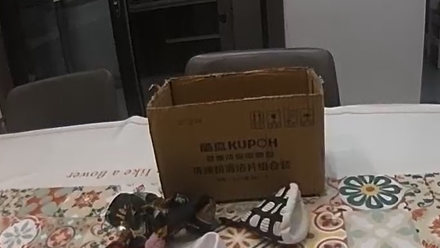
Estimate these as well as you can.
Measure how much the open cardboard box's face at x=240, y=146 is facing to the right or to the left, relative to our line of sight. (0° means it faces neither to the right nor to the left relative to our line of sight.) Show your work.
Normal (right, down, forward): x=-0.11, y=0.39, z=-0.92
Result: To the left by 4°.
